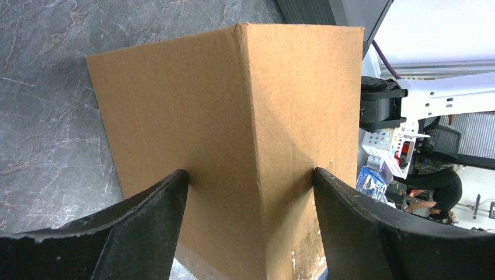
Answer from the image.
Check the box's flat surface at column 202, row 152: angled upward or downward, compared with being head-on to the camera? down
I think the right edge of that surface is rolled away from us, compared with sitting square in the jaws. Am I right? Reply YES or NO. NO
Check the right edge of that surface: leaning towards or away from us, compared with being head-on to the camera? towards
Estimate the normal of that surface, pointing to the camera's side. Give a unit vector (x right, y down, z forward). x=-0.68, y=0.30, z=-0.67
